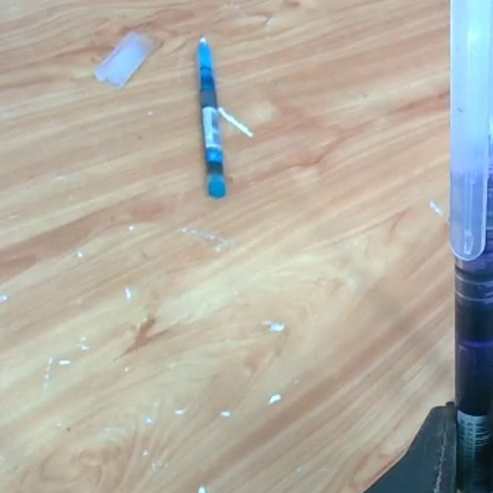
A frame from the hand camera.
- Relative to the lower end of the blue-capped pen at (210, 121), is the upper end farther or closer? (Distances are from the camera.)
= Farther
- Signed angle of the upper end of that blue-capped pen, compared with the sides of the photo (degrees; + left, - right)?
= 5
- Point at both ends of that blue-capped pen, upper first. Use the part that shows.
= (202, 38) and (217, 197)
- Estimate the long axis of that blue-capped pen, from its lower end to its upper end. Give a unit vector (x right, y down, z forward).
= [-0.06, -0.84, 0.54]
